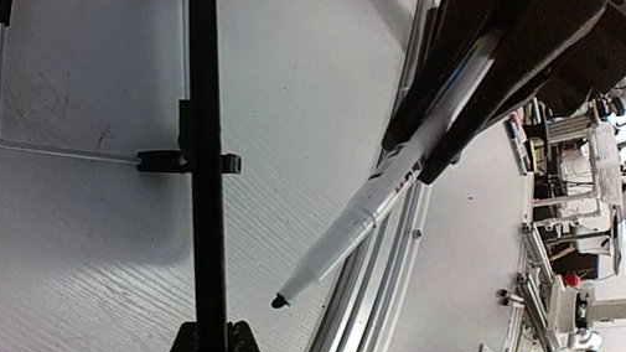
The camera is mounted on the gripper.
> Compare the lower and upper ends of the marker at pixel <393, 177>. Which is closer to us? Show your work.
Ends: upper <497, 32>; lower <275, 308>
Axis, lower to upper (right, down, forward): x=0.65, y=-0.69, z=0.32
Result: the lower end
